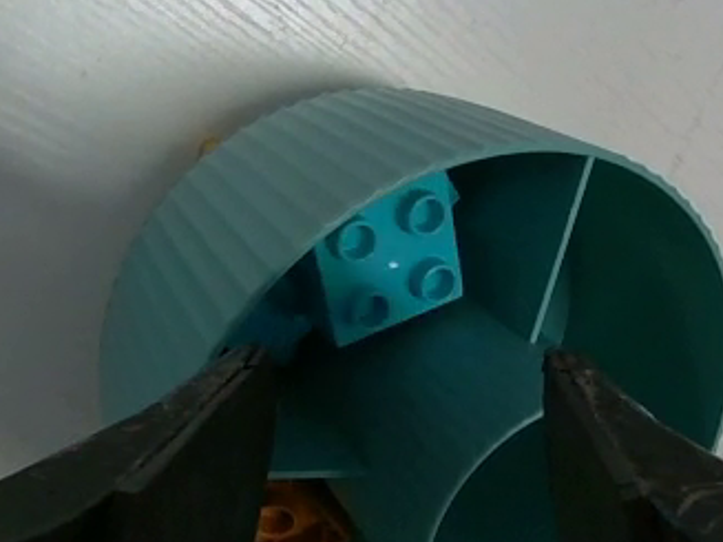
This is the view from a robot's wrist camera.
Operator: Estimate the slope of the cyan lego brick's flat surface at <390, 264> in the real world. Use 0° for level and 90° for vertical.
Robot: 1 degree.
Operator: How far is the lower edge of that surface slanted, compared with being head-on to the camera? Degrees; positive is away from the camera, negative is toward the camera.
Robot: 21
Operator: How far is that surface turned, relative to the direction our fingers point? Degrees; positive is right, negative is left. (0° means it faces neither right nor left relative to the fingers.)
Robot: 34
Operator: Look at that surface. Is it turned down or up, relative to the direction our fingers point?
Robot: Up.
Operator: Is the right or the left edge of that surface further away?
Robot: The right edge.
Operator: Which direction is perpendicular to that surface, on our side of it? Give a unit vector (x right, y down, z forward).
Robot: [0.43, 0.33, -0.84]
